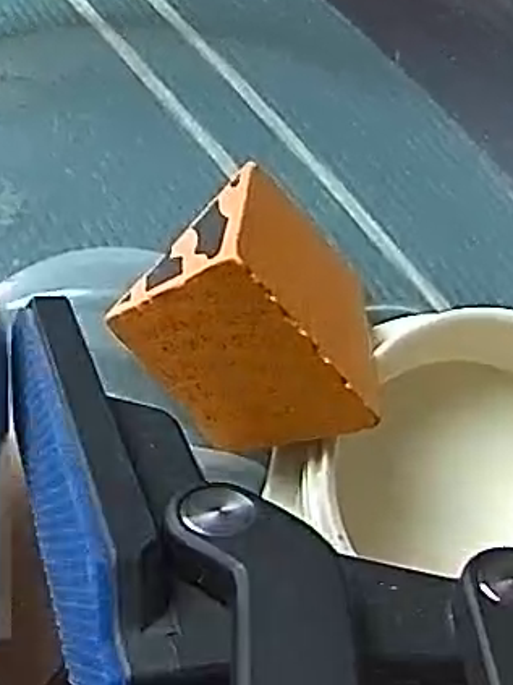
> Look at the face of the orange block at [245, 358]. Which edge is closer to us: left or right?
right
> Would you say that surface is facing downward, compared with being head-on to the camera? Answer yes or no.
yes
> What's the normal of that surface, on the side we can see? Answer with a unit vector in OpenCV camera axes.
(-0.40, 0.64, -0.65)
